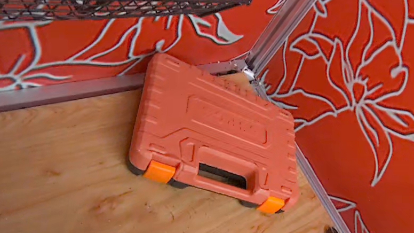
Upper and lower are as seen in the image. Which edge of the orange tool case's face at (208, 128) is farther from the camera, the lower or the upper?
Upper
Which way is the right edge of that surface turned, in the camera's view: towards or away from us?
Away
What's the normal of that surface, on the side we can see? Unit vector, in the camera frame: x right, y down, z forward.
(0.42, -0.55, -0.73)
